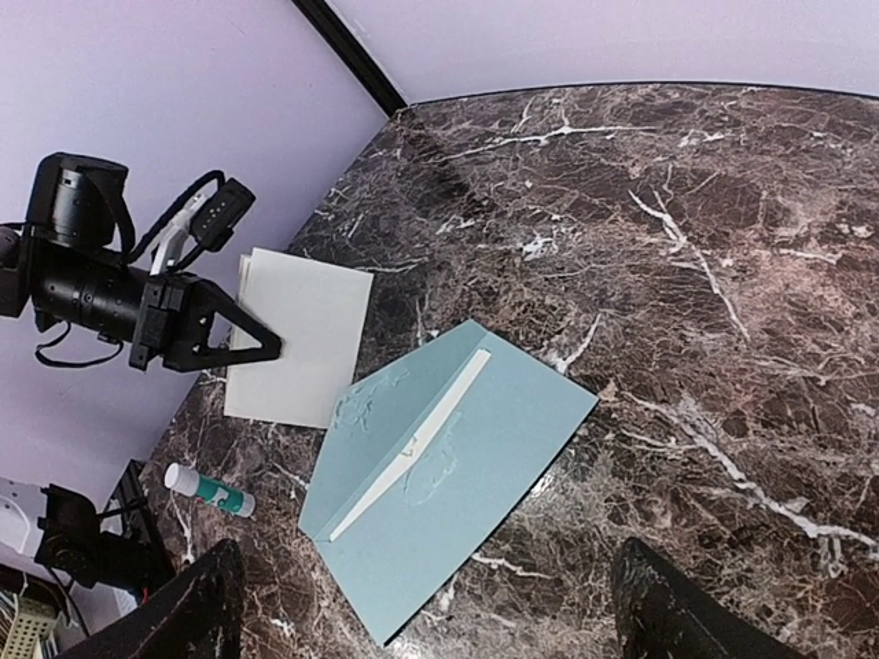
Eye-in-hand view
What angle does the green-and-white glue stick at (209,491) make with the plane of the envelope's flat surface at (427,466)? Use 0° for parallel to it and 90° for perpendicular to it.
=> 89°
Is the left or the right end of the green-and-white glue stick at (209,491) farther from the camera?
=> right
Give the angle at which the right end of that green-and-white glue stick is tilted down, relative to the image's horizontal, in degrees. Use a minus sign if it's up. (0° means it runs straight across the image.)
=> 22
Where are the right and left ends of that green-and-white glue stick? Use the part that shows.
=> (254,508) and (166,472)
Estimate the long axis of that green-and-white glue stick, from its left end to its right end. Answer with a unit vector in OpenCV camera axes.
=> (0.50, 0.52, 0.69)
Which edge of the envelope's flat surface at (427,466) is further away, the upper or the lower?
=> upper
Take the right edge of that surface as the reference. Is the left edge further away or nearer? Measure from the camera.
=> further away
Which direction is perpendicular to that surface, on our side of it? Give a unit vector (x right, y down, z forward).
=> (-0.51, -0.52, -0.68)
